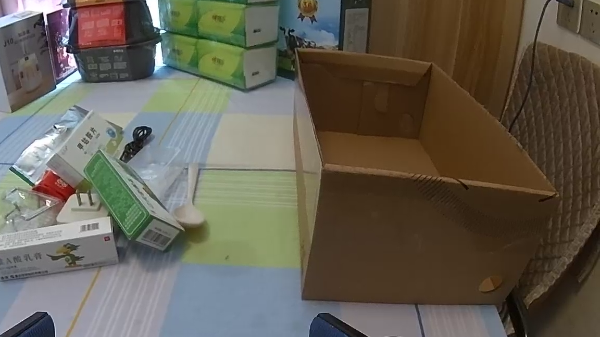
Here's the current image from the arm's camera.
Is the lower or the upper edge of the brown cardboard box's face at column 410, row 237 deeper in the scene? lower
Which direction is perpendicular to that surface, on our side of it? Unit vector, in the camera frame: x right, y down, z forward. (0.04, 0.52, -0.86)
